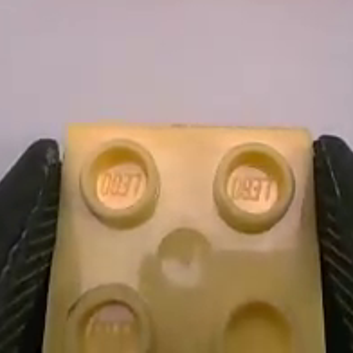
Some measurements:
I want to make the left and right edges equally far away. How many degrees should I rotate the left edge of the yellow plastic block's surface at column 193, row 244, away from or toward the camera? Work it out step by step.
Normal (right, down, forward): x=-0.03, y=-0.19, z=-0.98
Result: 0 deg
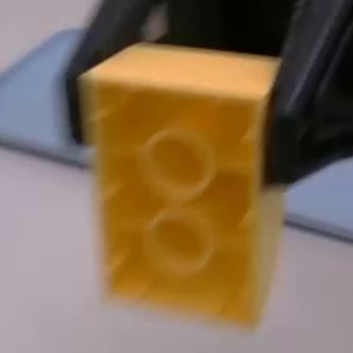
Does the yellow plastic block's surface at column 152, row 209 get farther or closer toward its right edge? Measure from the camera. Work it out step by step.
Normal (right, down, forward): x=-0.37, y=0.40, z=-0.84
Result: closer
